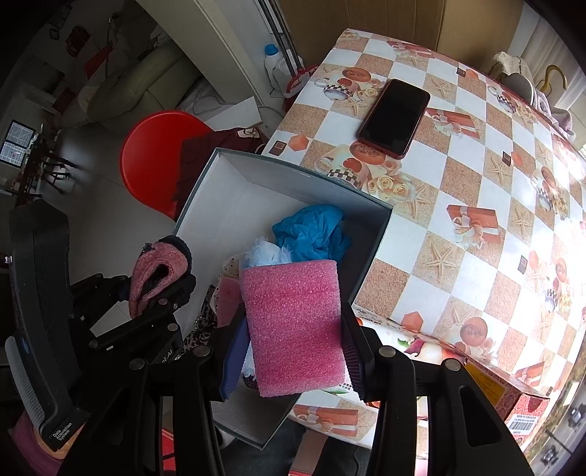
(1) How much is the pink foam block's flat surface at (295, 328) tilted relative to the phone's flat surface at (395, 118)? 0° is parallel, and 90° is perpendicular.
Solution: 15 deg
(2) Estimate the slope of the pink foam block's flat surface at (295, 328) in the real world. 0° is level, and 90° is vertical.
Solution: 15 deg
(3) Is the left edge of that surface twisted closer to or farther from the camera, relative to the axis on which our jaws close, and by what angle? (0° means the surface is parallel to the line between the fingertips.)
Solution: 2 deg closer to the camera
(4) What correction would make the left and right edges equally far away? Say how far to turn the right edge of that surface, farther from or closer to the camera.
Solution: turn it 2 deg closer to the camera
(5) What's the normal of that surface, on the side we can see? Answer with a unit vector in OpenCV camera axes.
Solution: x=0.02, y=-0.16, z=-0.99
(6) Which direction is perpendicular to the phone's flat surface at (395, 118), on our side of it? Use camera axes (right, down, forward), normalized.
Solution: x=-0.24, y=-0.15, z=-0.96
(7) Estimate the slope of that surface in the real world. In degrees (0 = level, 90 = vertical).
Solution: 1 deg
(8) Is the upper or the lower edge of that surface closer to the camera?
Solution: the lower edge
